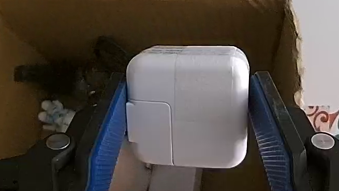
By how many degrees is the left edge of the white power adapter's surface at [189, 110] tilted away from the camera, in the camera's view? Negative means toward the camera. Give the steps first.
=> Normal (right, down, forward): x=-0.17, y=0.09, z=-0.98
Result: 6
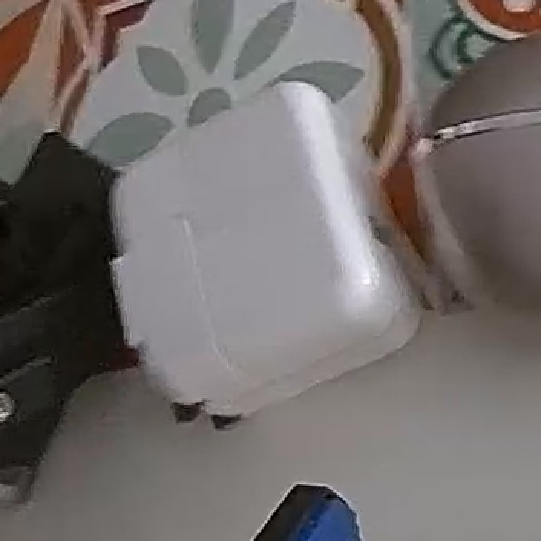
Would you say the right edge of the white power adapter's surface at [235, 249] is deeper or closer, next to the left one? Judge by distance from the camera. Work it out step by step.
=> Normal (right, down, forward): x=-0.44, y=-0.26, z=-0.86
Result: Closer.
